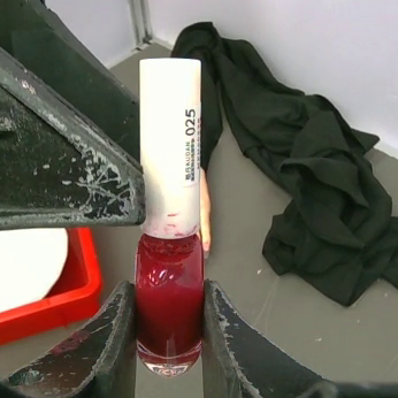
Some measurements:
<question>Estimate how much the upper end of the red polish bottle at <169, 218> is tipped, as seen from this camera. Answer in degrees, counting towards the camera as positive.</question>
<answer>13</answer>
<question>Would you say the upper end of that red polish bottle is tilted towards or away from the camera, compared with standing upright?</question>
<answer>away from the camera</answer>
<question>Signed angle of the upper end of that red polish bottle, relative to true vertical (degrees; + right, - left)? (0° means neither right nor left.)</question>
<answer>12</answer>
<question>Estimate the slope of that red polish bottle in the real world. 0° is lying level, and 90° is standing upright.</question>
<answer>50 degrees</answer>
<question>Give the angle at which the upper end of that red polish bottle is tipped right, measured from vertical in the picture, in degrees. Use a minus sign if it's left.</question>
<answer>0</answer>
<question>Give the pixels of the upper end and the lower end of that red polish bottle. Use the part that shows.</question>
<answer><171, 58> and <168, 376></answer>
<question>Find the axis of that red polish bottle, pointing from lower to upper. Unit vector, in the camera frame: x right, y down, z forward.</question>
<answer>(0.02, -0.99, -0.15)</answer>
